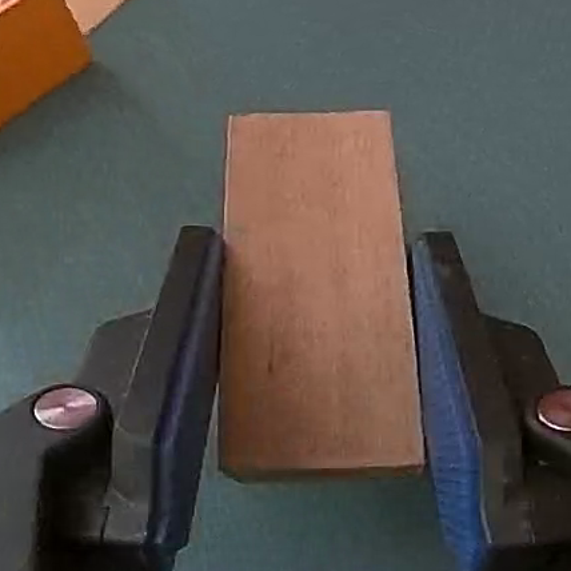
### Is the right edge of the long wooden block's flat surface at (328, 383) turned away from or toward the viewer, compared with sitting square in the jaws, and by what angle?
Toward by 2°

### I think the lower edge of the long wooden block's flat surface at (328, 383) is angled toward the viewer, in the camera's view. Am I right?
Yes

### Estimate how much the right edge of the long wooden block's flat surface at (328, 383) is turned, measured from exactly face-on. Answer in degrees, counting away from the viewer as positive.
-1

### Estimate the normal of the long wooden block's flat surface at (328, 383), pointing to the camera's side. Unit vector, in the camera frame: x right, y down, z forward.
[-0.07, -0.39, -0.92]

